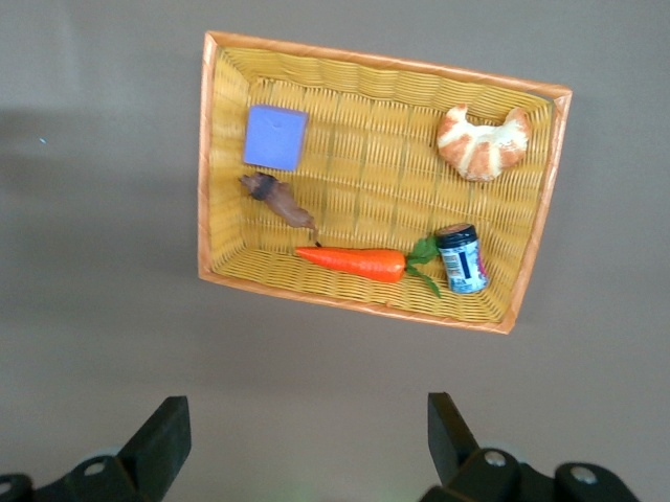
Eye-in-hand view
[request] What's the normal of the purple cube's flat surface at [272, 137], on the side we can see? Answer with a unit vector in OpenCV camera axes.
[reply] x=-0.03, y=0.34, z=-0.94
